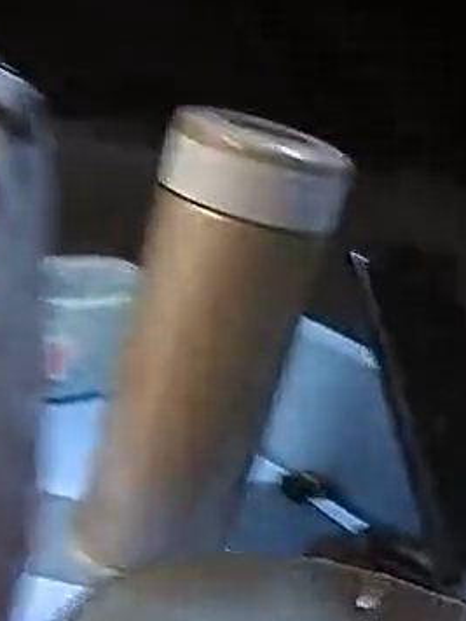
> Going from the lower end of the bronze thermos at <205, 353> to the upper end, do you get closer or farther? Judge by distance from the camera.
closer
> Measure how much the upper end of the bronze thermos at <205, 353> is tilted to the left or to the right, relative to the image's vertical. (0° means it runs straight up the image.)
16° right
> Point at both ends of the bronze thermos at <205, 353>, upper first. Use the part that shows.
<270, 121> and <135, 586>
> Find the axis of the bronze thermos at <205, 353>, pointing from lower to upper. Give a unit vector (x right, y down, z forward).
(0.28, -0.92, -0.29)
